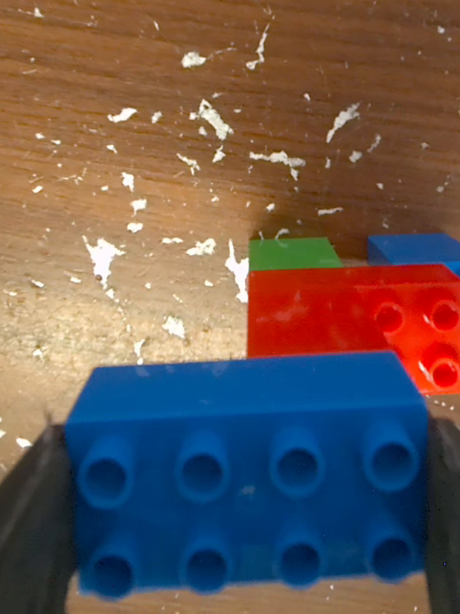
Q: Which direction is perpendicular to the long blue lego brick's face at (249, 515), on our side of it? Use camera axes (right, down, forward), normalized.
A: (-0.02, 0.20, -0.98)
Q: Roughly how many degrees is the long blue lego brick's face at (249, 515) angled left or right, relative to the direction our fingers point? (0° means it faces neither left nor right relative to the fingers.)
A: 1° left
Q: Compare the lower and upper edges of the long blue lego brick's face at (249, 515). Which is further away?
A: the lower edge
